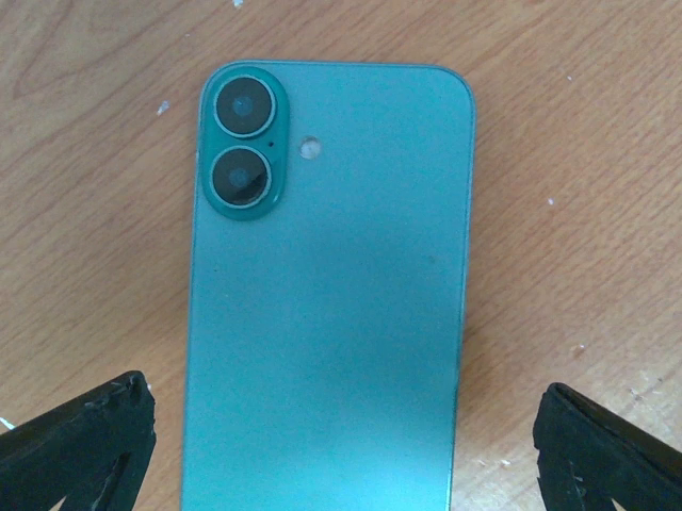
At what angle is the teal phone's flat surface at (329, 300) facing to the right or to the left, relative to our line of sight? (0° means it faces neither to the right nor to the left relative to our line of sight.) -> 5 degrees to the left
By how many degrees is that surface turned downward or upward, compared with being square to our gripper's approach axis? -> 27 degrees upward
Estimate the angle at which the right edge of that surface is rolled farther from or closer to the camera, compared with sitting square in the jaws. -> 3 degrees closer to the camera
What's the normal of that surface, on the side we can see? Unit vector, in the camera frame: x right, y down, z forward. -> [-0.07, 0.02, -1.00]
